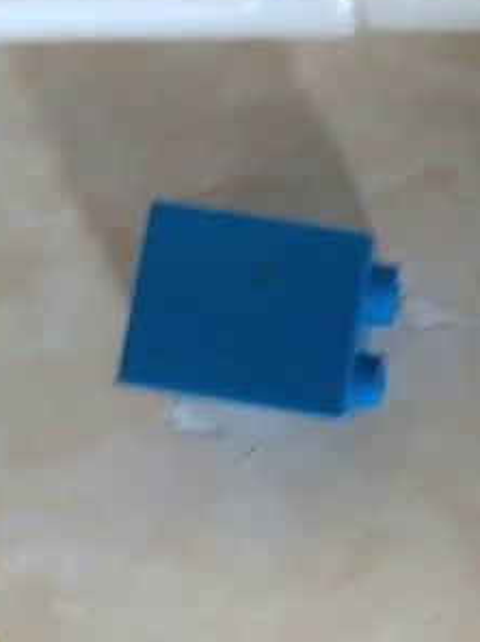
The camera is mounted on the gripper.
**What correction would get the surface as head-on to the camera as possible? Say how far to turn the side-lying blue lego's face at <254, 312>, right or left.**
turn it 10 degrees right

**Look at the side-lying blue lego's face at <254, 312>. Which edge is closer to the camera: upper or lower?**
lower

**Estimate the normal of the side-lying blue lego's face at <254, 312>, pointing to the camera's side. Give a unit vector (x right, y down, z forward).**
(-0.19, -0.13, -0.97)

